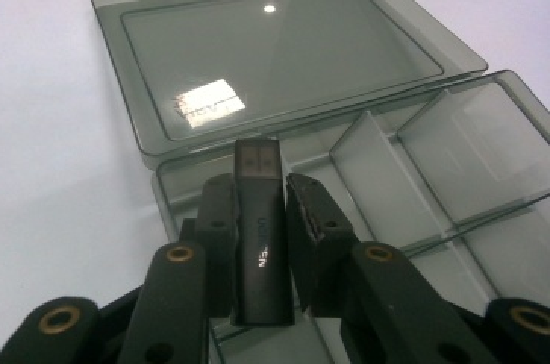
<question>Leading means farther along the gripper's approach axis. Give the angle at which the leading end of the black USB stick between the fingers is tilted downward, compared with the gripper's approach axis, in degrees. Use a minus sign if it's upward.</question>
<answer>-43</answer>
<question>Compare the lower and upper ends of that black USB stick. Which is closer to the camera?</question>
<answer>the lower end</answer>
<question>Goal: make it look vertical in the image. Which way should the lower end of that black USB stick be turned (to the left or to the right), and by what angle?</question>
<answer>turn it 2° to the left</answer>
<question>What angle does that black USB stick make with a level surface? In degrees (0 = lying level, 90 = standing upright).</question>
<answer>6°</answer>
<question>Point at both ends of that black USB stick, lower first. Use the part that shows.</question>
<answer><265, 326> and <257, 138></answer>
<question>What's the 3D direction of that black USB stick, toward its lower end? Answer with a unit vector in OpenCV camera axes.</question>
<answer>x=0.06, y=0.87, z=-0.49</answer>
